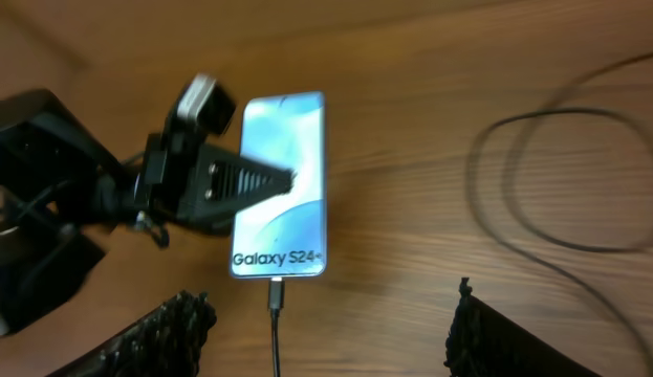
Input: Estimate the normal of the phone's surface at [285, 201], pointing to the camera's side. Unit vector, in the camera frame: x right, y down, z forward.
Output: (-0.20, -0.34, -0.92)
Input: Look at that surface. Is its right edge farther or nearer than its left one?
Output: nearer
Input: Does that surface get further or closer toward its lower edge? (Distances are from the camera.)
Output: closer
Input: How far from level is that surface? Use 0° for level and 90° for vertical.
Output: 9 deg
